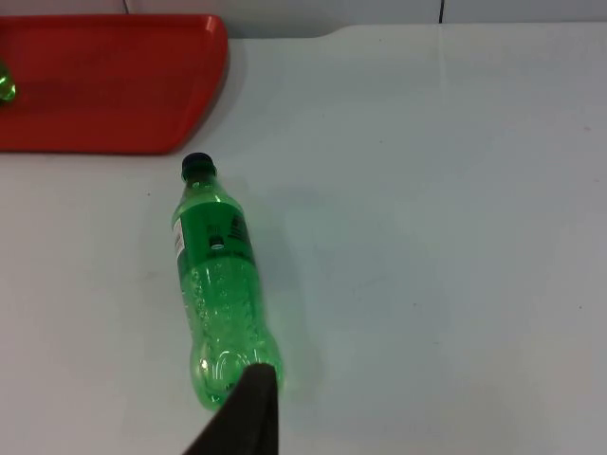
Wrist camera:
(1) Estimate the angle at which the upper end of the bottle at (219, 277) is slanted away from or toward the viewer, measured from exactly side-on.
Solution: 44° away from the viewer
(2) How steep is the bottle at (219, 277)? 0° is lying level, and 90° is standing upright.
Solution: 4°
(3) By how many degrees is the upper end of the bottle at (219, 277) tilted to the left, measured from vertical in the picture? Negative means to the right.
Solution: 10
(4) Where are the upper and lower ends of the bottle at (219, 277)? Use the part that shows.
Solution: (198, 153) and (241, 404)
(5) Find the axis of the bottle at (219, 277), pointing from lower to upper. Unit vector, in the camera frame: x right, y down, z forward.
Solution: [-0.22, -0.67, 0.71]
